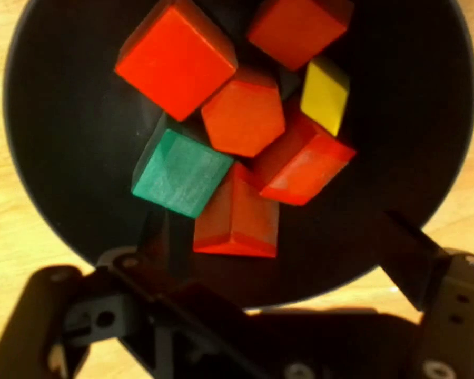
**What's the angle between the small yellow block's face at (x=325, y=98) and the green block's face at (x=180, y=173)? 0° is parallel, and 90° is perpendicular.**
27 deg

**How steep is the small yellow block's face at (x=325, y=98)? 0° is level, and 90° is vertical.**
33 deg

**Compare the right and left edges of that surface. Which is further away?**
the right edge

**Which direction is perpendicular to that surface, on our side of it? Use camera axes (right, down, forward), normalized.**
(0.32, 0.09, -0.94)

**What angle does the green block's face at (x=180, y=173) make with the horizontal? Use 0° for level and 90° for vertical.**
9 deg

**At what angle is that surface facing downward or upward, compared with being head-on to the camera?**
downward by 29 deg

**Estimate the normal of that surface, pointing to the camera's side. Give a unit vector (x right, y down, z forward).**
(0.18, 0.52, -0.83)

